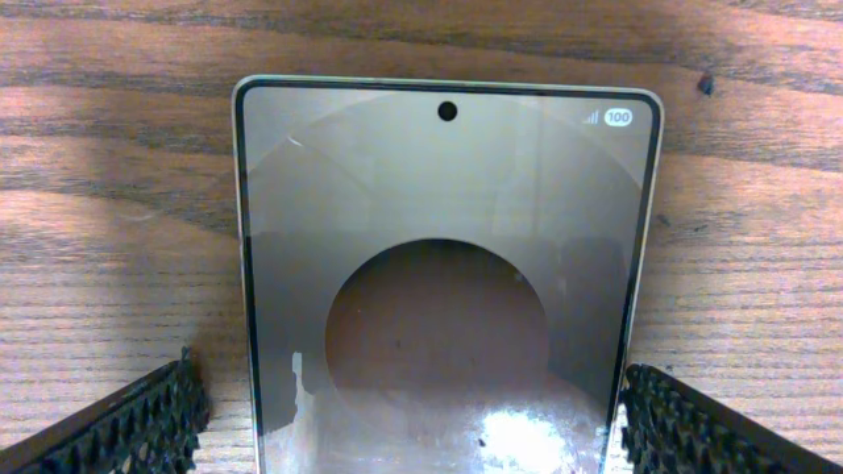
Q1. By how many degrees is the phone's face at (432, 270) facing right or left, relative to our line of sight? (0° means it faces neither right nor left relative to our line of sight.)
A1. 3 degrees right

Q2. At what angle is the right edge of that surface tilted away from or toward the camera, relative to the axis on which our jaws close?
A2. 2 degrees away from the camera

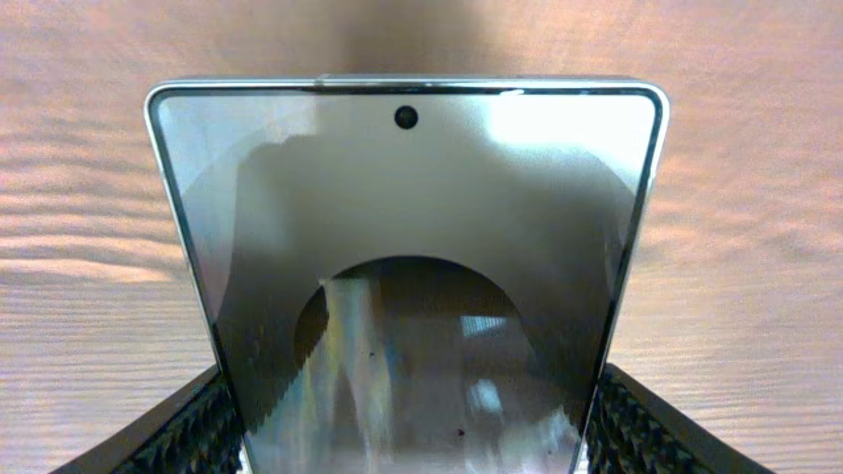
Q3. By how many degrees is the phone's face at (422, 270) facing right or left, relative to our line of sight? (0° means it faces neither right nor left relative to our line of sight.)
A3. 1 degree right

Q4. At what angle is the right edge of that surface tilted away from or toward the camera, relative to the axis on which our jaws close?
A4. 1 degree away from the camera

